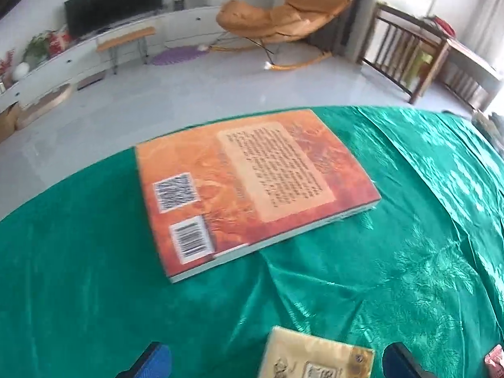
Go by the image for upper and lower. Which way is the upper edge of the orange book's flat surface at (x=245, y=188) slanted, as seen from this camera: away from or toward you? away
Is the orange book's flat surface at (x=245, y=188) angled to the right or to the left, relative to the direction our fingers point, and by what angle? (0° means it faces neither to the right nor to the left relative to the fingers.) 10 deg right
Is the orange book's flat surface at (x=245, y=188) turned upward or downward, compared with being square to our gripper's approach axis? up
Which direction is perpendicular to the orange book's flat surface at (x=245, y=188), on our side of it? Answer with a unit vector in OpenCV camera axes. [0.07, -0.60, -0.80]
